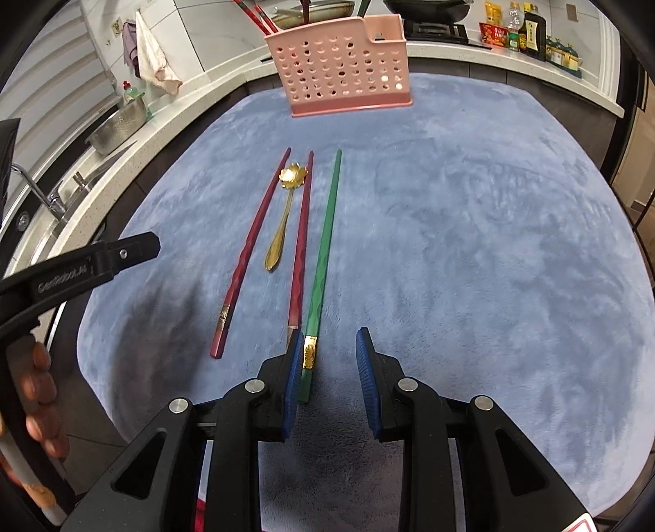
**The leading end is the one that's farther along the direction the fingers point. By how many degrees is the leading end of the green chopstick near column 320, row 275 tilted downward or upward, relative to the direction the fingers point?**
44° up.

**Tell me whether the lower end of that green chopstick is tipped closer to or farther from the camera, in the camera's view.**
Closer.

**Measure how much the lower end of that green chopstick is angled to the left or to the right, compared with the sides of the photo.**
9° left.

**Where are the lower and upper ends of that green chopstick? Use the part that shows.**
column 302, row 402 and column 340, row 149

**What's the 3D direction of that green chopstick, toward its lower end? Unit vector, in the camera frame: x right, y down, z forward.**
x=-0.11, y=0.83, z=-0.54

